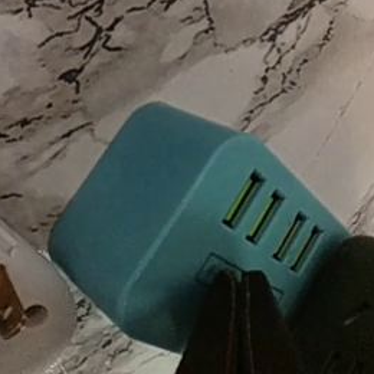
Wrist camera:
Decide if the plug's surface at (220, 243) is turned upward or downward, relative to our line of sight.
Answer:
Down
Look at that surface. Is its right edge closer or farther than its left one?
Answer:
Farther
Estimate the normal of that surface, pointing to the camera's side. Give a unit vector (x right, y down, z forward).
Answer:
x=0.58, y=0.30, z=-0.76
